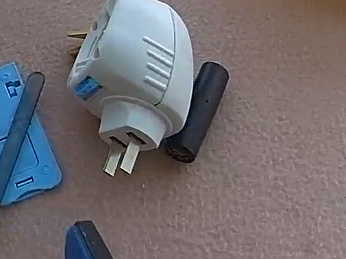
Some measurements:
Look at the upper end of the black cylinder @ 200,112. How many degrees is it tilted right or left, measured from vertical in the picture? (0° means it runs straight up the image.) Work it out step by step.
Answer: Ends: upper 218,63; lower 179,161
Result: right by 21°
